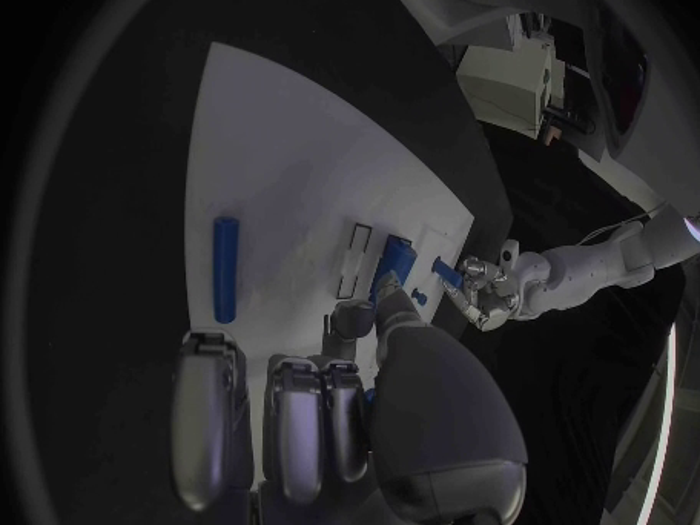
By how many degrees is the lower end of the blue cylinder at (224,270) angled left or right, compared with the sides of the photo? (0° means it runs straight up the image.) 2° left
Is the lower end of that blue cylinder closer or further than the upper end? Further
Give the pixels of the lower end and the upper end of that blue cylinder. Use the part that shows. (224,323) and (228,217)
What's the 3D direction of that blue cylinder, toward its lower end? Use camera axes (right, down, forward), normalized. [-0.31, 0.91, 0.27]
